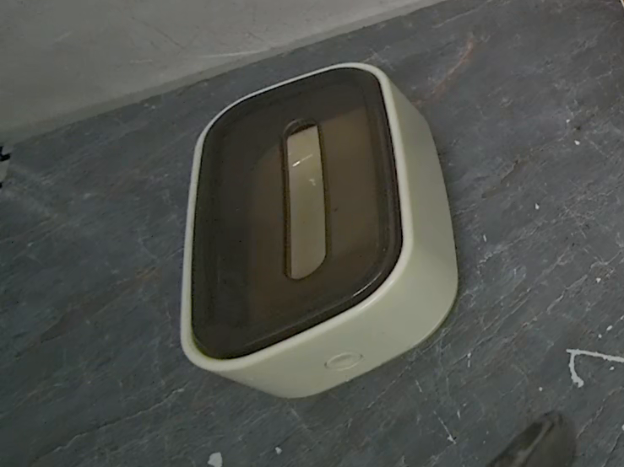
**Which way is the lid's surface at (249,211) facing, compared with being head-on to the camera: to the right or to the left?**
Left.

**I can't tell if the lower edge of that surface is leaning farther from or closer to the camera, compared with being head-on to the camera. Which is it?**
Closer.

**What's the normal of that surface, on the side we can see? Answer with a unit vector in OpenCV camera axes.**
x=-0.53, y=-0.48, z=-0.70

